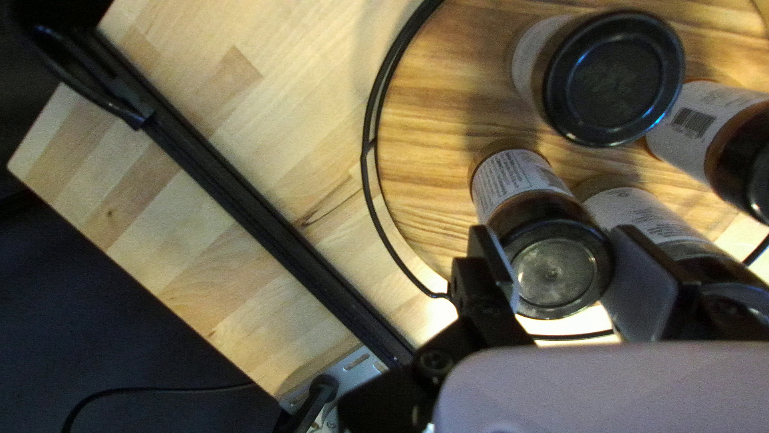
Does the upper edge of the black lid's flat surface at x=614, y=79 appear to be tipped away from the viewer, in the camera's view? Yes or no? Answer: No
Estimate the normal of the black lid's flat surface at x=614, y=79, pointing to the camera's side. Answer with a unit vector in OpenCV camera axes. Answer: (-0.09, 0.40, -0.91)
